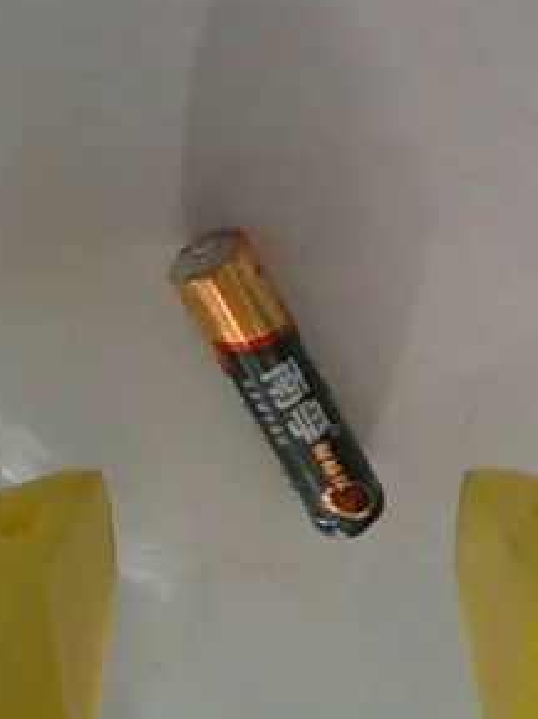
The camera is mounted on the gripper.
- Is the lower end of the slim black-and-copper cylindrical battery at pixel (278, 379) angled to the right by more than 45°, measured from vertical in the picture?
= No.
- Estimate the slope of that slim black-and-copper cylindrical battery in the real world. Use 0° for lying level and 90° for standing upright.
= 1°.
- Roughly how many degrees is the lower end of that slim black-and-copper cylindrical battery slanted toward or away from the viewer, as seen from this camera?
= 33° away.
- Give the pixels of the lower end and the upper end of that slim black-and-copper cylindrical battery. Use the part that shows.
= (365, 529) and (197, 239)
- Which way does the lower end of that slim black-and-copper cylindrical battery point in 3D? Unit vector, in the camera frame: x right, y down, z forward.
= x=0.43, y=0.74, z=0.51
